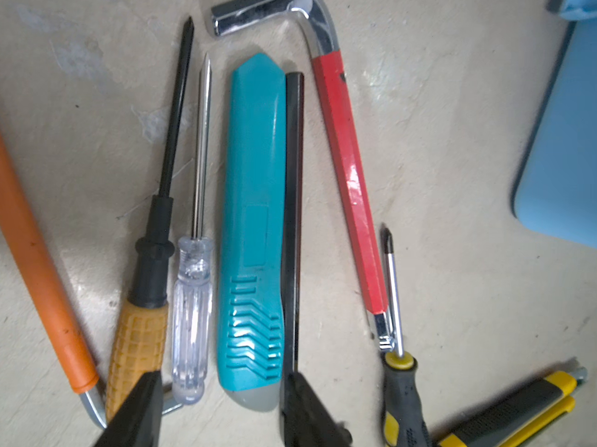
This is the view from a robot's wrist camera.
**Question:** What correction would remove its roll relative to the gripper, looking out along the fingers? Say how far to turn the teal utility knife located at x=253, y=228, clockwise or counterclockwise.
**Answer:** turn it CCW by 2°

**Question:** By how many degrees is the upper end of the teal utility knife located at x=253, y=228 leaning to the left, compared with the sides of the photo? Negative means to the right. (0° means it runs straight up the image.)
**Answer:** -3

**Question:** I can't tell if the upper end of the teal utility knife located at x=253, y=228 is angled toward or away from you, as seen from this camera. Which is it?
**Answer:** toward

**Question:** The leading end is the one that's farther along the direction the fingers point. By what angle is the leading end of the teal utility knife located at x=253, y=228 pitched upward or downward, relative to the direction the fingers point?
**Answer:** up by 74°

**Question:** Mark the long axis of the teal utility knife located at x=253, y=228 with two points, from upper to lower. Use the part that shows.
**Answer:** x=261, y=53 and x=244, y=409

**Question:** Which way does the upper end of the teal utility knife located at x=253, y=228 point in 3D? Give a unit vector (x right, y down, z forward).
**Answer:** [0.07, -0.98, -0.19]

